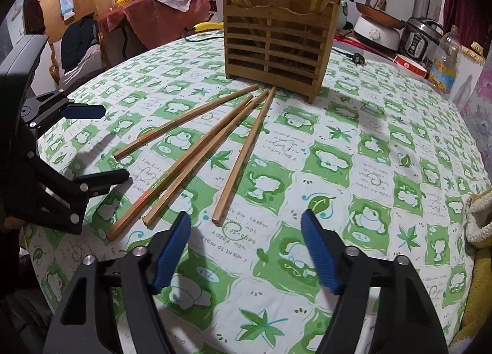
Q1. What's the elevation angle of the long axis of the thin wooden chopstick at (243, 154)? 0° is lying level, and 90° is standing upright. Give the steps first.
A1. Ends: lower (212, 223); upper (275, 86)
Axis, upper to lower (right, down, forward): [-0.31, 0.77, -0.56]
Up: [0.00, -0.58, -0.81]
Result: 1 degree.

